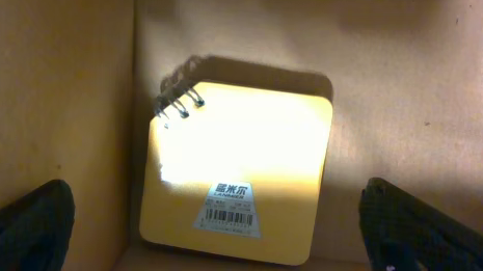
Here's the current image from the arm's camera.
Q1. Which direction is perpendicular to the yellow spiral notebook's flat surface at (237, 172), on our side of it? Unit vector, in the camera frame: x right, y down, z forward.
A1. [-0.01, 0.25, -0.97]

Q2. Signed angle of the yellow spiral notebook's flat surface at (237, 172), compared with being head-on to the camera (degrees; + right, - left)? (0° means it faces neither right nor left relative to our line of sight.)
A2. -2

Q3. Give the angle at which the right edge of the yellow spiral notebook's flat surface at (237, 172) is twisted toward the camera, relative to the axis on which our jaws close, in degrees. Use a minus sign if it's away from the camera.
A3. 5

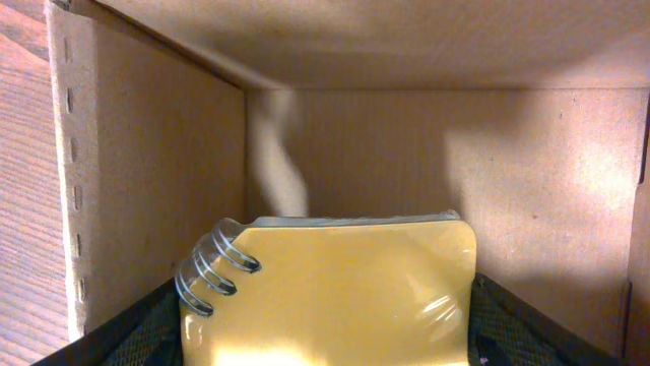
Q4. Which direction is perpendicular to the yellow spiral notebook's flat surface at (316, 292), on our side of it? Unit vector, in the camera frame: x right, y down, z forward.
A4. [0.05, -0.01, -1.00]

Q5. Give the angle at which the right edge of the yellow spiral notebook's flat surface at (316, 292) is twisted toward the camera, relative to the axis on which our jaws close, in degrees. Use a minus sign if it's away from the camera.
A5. -3

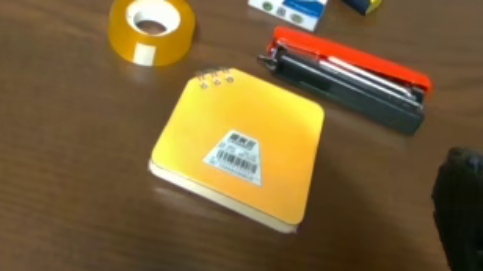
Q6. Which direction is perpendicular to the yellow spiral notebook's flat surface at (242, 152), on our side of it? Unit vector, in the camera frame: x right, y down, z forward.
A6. [0.22, -0.54, -0.81]

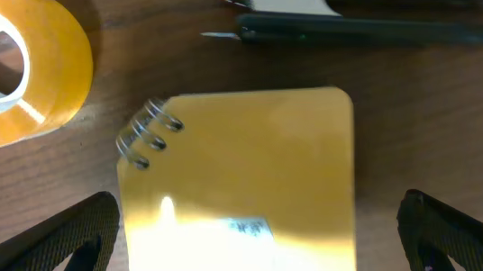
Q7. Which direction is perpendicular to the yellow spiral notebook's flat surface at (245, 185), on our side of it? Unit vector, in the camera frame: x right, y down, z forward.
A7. [-0.03, 0.21, -0.98]

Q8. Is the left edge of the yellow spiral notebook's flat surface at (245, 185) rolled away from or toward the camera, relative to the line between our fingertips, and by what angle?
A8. Toward by 1°.

